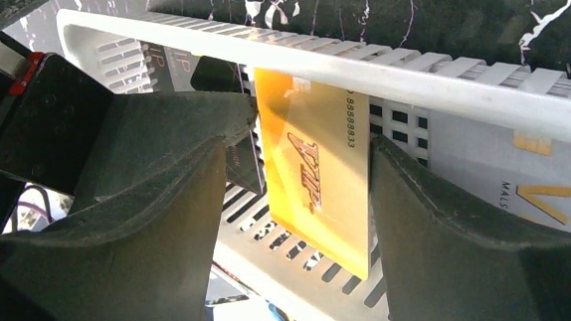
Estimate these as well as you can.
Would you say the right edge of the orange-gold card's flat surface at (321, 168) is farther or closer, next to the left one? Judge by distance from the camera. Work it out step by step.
Normal (right, down, forward): (-0.70, 0.44, -0.57)
Result: Closer
